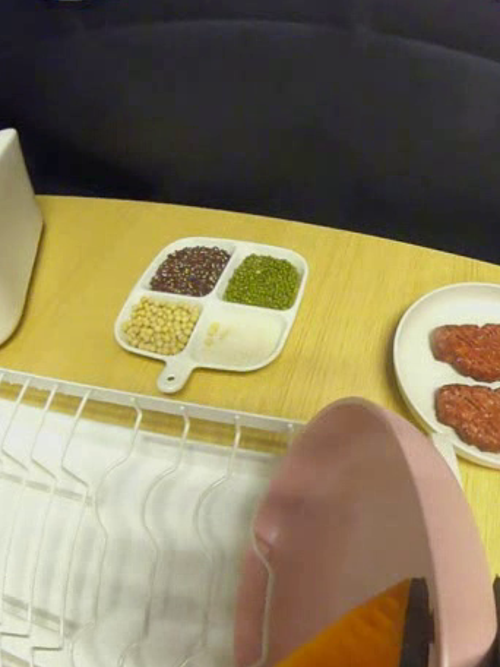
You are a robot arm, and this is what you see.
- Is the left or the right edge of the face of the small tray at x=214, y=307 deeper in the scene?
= Left.
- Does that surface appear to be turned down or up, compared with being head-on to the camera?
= Up.
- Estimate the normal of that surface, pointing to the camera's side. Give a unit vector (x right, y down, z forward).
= x=-0.07, y=-0.66, z=-0.75
